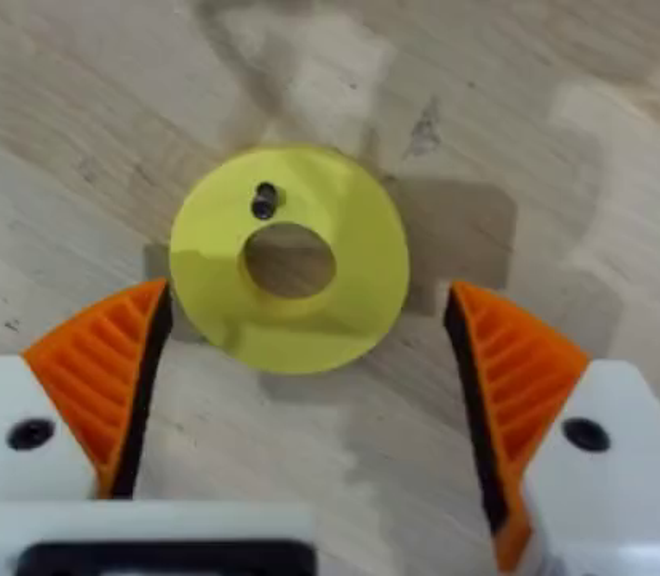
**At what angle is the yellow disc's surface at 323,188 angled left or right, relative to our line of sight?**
left by 4°

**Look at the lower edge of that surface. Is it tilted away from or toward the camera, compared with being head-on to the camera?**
away from the camera

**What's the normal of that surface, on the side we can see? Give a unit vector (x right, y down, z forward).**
[-0.06, 0.37, -0.93]

